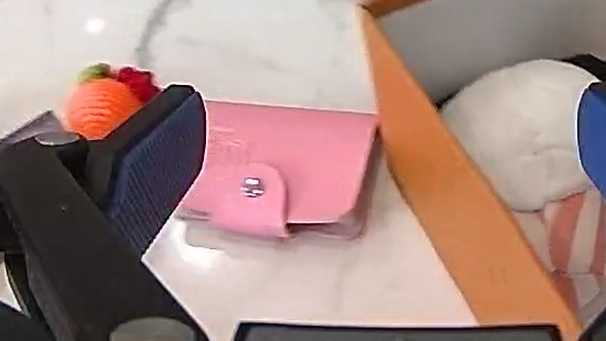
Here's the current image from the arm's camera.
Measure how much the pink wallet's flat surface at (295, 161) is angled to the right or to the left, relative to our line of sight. To the left by 16°
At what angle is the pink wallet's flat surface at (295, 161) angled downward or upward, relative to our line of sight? Upward by 38°
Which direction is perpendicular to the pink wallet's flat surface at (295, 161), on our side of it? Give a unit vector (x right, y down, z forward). (-0.21, -0.60, -0.77)
